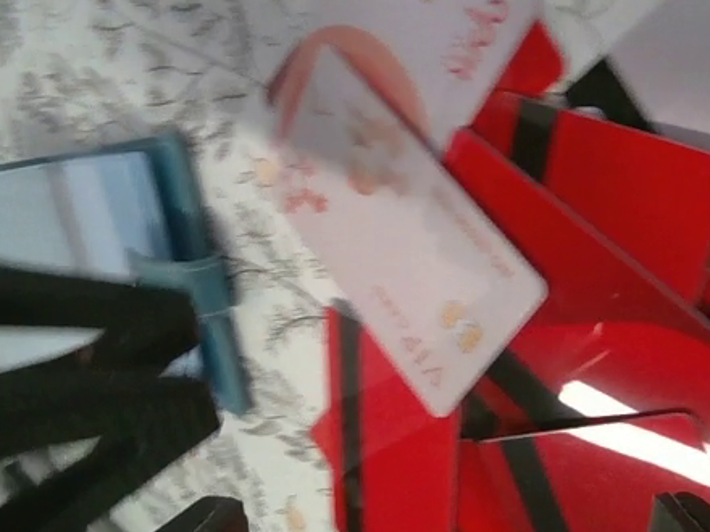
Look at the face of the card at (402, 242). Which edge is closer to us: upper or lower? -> upper
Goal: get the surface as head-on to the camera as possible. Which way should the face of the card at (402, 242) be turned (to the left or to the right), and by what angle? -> turn it 47 degrees right
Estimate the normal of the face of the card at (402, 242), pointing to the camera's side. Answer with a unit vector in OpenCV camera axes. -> x=-0.76, y=0.24, z=-0.60
